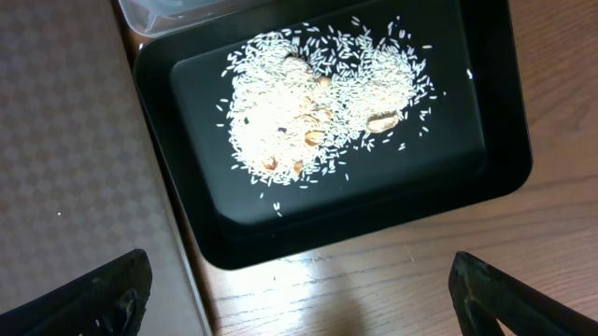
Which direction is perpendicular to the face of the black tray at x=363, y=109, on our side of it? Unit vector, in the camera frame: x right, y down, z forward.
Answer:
(0.01, 0.19, -0.98)
